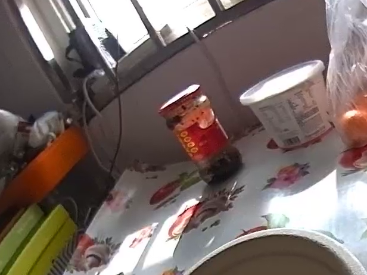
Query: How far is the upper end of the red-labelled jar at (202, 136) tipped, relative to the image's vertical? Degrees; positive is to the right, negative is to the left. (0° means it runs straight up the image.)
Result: -31
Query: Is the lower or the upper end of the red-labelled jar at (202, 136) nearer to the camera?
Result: The upper end
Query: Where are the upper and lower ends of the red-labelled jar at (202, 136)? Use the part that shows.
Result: (177, 94) and (228, 178)
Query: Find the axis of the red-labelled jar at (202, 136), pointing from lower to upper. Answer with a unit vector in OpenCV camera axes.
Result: x=-0.54, y=-0.83, z=-0.17
